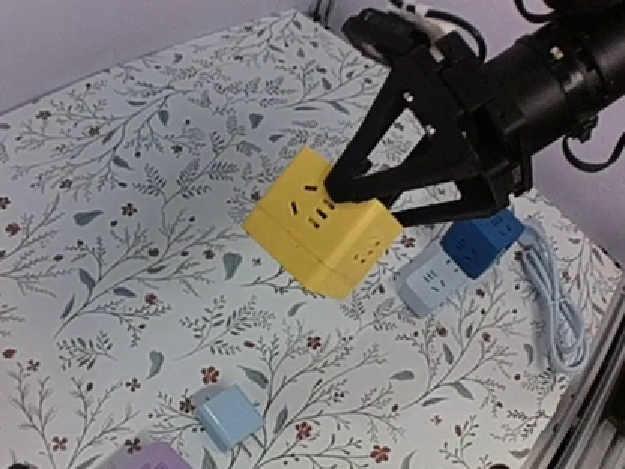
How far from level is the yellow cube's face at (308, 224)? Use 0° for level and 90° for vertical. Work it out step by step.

Normal (right, down, forward): x=-0.38, y=-0.14, z=-0.91
Up: x=0.25, y=-0.59, z=-0.77
Result: 47°

